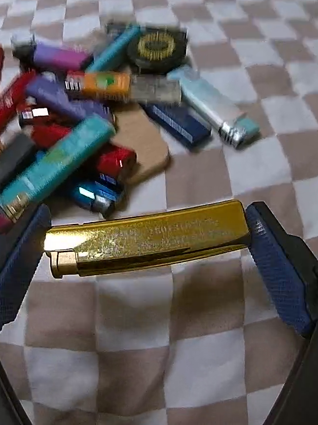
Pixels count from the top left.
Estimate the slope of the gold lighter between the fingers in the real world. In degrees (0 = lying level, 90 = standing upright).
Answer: 5 deg
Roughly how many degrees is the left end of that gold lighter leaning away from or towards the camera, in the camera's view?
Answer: towards the camera by 3 deg
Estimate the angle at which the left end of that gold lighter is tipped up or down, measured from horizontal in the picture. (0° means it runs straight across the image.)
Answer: down by 9 deg
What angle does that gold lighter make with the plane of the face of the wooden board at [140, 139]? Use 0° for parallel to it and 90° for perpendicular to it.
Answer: 4 deg
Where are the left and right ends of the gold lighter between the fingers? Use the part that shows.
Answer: [45, 253] and [247, 222]
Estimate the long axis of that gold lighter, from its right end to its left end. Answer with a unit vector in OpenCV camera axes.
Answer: x=-0.98, y=0.16, z=-0.11
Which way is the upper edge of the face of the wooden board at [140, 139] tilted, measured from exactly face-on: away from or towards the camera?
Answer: away from the camera
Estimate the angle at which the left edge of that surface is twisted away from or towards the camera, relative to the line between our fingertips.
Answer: away from the camera by 3 deg
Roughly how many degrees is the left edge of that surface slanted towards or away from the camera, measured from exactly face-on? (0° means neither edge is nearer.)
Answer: away from the camera by 5 deg
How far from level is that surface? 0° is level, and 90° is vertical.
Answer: 2 deg
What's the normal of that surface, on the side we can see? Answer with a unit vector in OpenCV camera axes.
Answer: x=-0.02, y=-0.36, z=-0.93
